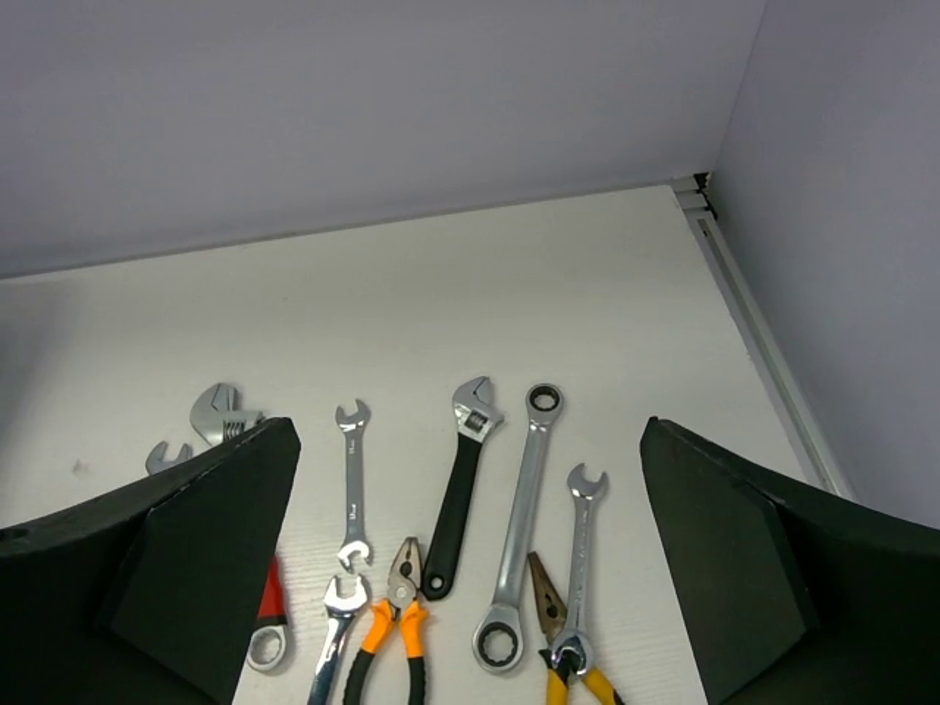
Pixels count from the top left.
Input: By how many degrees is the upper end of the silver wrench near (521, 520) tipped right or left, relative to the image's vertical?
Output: 11 deg right
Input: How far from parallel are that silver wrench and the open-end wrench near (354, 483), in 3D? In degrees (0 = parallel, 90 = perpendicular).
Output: 21 deg
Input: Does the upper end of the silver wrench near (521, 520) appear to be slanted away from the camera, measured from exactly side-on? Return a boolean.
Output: True
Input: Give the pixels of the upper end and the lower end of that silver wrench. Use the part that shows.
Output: (548, 384) and (491, 672)
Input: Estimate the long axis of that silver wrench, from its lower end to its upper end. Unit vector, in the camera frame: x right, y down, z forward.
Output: [0.24, -0.81, 0.54]
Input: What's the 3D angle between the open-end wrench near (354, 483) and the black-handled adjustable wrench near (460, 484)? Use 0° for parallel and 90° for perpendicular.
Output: 19 deg
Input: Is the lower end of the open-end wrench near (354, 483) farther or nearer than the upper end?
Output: Nearer
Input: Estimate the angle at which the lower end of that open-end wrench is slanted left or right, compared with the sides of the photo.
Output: 1 deg right
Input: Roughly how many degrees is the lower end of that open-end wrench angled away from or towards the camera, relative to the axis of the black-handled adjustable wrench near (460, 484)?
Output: 7 deg towards the camera
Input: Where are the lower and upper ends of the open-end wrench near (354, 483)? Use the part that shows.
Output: (355, 571) and (353, 400)
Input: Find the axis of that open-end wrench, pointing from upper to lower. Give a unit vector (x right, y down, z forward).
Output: [0.12, 0.81, -0.57]
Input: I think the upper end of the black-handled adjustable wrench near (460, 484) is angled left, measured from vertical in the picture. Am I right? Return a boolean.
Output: False
